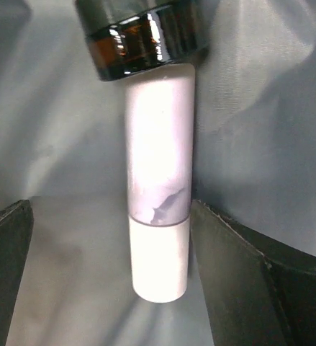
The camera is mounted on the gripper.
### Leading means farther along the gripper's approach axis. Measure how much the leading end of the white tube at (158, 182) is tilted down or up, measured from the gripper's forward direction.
61 deg up

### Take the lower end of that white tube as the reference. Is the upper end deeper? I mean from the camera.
no

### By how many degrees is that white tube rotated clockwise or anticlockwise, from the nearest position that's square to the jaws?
3 deg anticlockwise

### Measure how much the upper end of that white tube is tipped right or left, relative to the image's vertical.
0 deg

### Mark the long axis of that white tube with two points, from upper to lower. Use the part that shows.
(158, 65) and (157, 302)

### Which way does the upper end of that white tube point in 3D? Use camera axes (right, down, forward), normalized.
x=0.00, y=-0.93, z=-0.37

